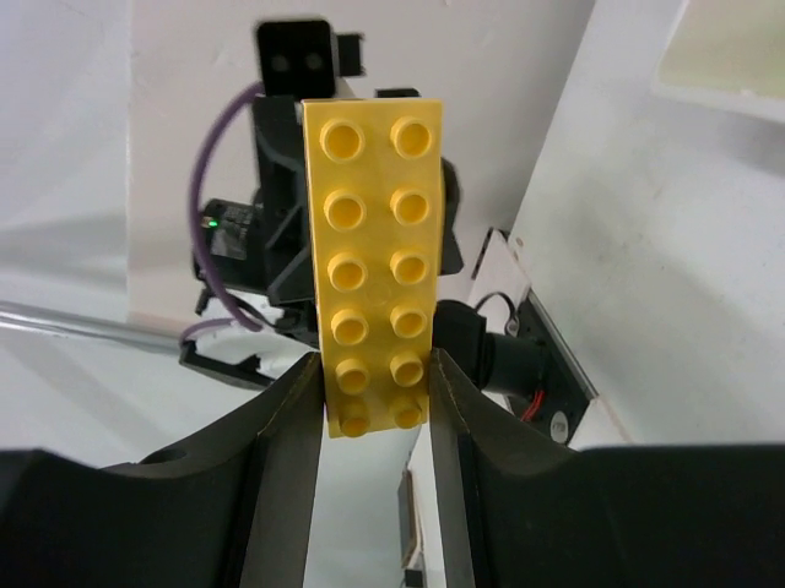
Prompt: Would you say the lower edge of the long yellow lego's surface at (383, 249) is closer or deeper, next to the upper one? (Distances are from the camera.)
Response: deeper

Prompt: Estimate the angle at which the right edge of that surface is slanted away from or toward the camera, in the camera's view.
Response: away by 7 degrees

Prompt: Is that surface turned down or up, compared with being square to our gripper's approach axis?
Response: up

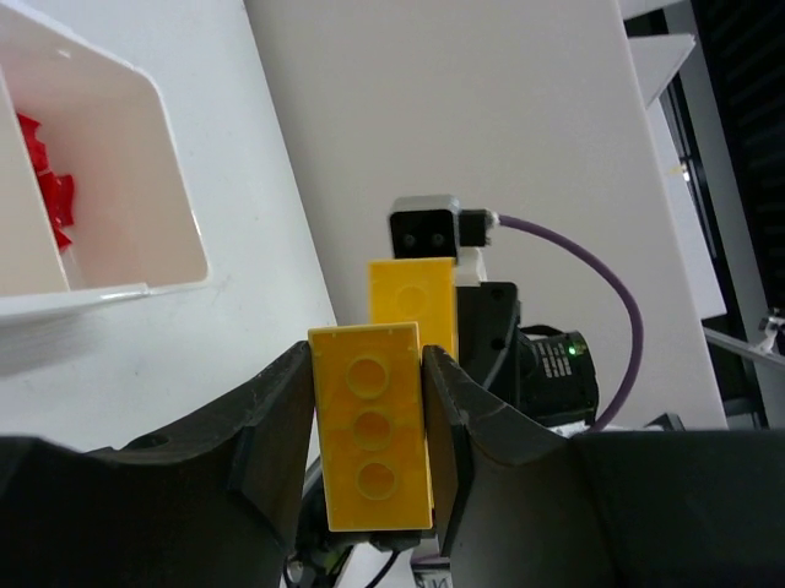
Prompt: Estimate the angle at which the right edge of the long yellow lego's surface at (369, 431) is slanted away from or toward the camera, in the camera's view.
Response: toward by 3 degrees

